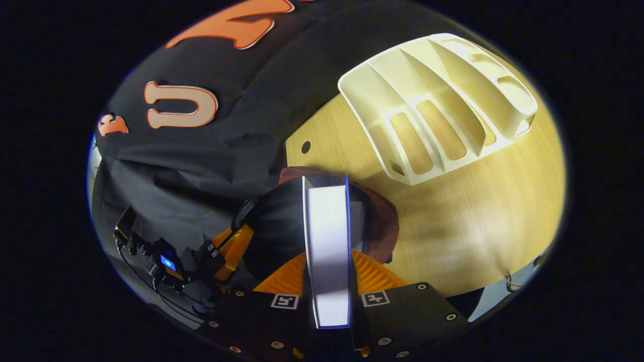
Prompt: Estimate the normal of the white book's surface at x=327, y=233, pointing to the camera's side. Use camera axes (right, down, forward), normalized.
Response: x=-0.12, y=-0.14, z=-0.98

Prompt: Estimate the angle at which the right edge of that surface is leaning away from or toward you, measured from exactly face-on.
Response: 5 degrees toward me

